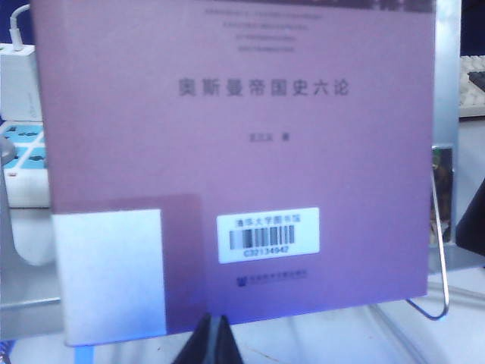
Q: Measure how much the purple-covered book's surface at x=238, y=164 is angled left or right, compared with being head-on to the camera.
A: 13 degrees right
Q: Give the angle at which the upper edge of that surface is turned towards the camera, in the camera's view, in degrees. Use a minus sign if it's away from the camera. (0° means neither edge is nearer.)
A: 4
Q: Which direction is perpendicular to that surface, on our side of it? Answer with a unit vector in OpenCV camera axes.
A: [0.23, 0.12, -0.97]
